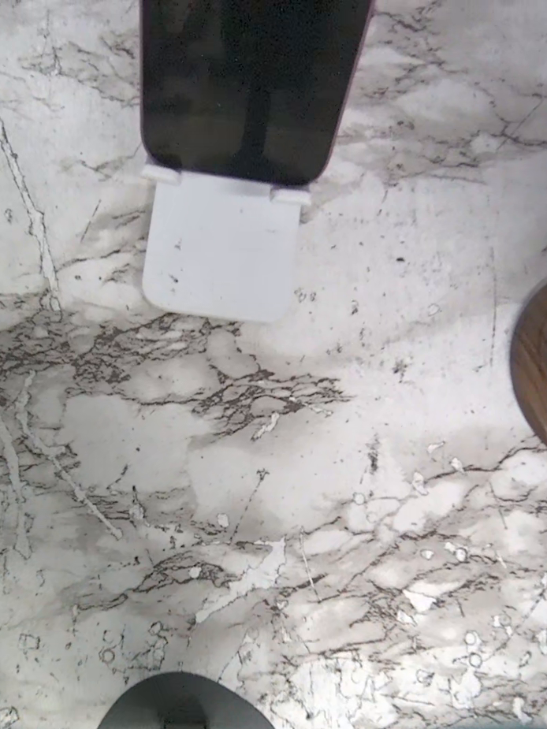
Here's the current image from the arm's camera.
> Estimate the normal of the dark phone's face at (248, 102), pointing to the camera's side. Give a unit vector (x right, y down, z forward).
[-0.03, 0.74, -0.67]
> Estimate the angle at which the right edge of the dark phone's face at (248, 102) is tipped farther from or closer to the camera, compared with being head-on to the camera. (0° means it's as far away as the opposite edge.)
3 deg closer.
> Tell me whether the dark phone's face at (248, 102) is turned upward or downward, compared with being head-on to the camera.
Down.
